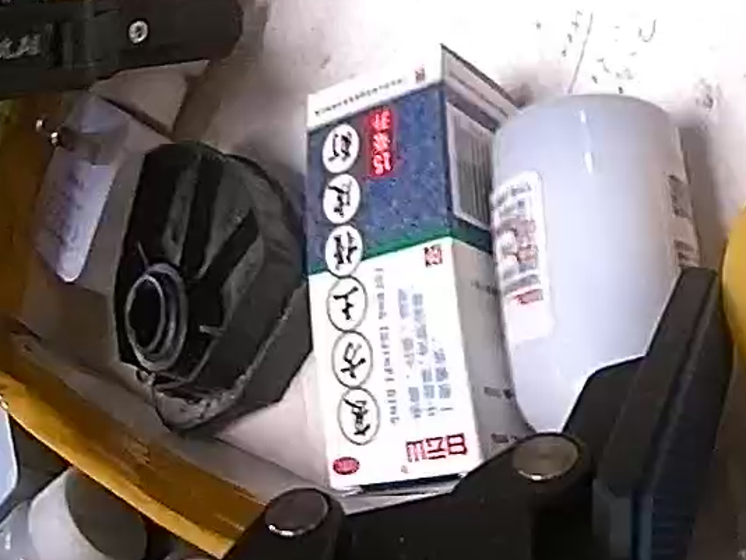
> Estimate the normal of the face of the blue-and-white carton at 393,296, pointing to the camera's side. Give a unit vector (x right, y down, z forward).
x=-0.61, y=-0.20, z=-0.77
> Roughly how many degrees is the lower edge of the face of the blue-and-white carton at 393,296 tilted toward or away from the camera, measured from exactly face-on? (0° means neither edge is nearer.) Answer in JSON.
{"direction": "toward", "degrees": 13}
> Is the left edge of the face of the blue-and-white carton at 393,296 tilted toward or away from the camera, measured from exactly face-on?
away
